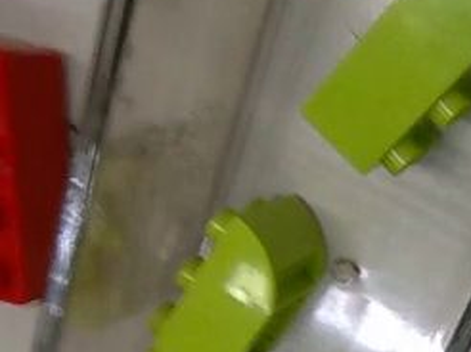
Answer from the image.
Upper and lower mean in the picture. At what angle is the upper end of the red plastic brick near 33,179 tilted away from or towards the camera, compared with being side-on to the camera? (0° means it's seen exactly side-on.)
6 degrees towards the camera
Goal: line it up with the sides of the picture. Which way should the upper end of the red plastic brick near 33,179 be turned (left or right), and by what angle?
Turn it 7 degrees left
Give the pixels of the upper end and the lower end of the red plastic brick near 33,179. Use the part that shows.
47,49 and 18,304
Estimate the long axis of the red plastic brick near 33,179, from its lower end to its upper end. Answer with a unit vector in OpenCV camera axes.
x=0.22, y=-0.98, z=-0.04
